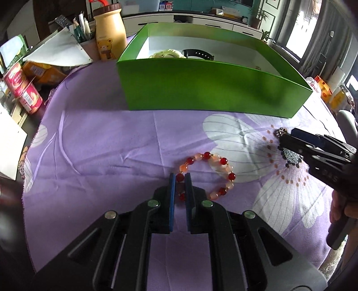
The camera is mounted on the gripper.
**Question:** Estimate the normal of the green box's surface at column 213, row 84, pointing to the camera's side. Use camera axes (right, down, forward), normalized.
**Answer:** [0.04, 0.89, -0.46]

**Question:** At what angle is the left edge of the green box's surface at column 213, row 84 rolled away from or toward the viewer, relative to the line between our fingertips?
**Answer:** 2° toward the viewer

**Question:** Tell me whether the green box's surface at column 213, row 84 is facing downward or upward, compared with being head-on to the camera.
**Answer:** downward

